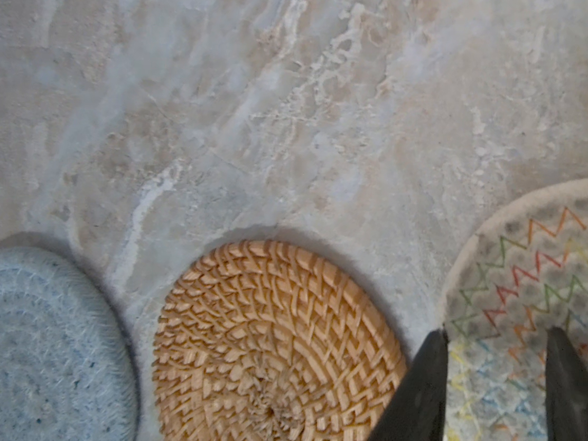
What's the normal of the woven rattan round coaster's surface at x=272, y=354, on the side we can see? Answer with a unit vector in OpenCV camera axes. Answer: x=-0.68, y=0.19, z=-0.71
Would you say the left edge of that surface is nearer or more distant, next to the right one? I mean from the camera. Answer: more distant
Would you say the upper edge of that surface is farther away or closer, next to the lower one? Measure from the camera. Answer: closer
